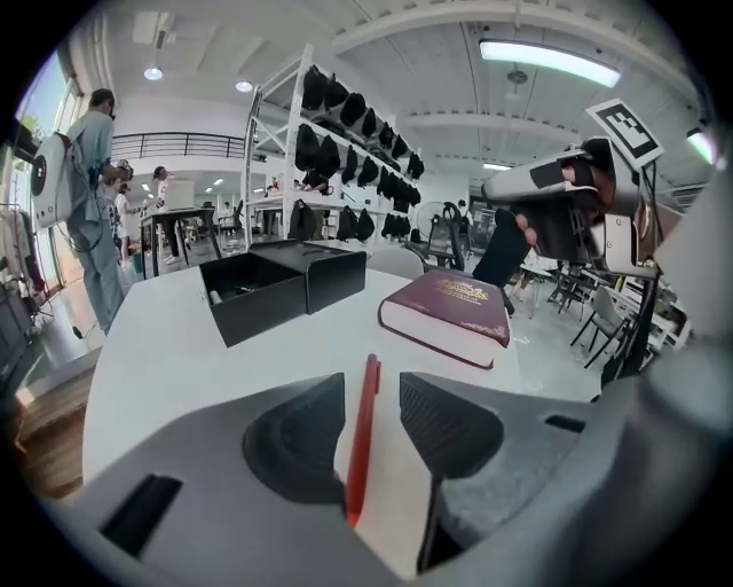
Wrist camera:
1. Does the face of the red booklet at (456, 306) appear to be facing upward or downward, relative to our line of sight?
upward
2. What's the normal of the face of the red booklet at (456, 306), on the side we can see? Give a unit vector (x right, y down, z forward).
(0.06, -0.91, -0.41)
